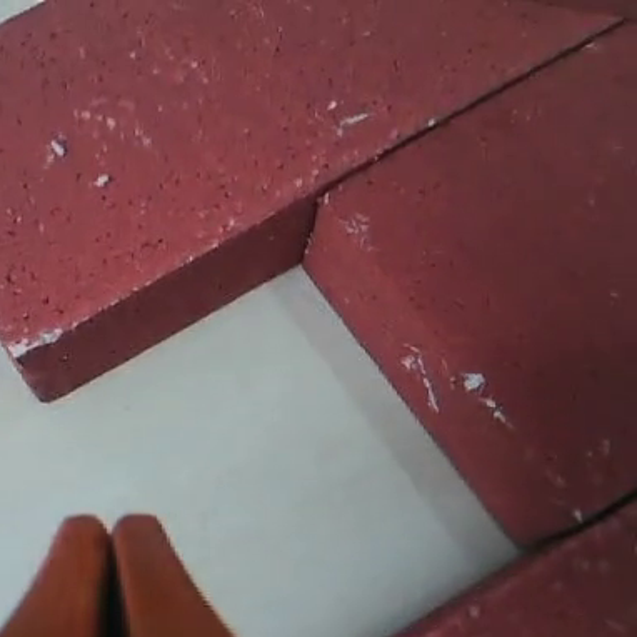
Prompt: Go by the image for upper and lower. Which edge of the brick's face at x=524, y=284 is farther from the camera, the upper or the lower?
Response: upper

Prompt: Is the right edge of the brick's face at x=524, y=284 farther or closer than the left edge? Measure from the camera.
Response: farther

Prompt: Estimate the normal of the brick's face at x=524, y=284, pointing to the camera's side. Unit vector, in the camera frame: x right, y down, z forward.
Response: x=0.14, y=-0.41, z=-0.90

